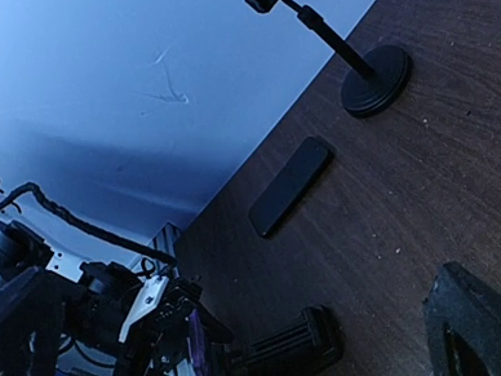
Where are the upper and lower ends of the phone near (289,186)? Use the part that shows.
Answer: (324,142) and (252,230)
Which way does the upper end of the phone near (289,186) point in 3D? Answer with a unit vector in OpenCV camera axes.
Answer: [0.62, -0.77, -0.19]
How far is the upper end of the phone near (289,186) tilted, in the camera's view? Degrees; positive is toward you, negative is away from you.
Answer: 8
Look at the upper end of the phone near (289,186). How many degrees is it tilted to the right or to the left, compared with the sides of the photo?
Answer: Right by 39 degrees
